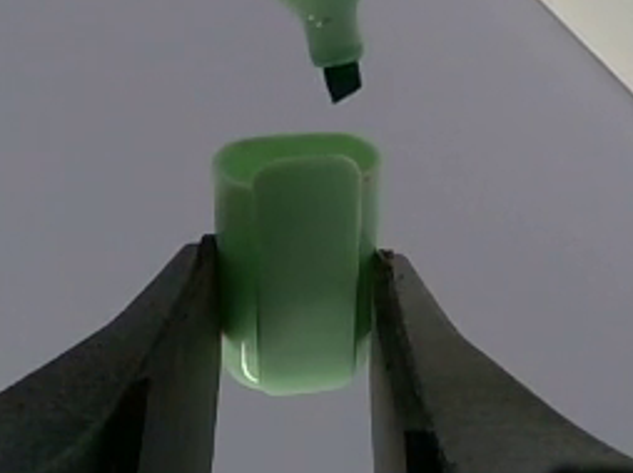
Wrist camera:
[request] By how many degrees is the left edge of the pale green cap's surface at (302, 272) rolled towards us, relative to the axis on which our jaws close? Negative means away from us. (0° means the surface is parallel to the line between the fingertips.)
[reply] 8
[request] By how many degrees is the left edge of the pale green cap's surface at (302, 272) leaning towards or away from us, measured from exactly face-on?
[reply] Towards us by 6 degrees
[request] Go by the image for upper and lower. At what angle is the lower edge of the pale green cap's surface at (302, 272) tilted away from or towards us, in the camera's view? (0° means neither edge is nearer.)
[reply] Away from us by 31 degrees
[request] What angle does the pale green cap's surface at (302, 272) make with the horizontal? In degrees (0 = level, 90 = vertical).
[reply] 70 degrees
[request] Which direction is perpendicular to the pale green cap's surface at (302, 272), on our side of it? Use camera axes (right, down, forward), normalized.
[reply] [0.10, 0.49, -0.87]
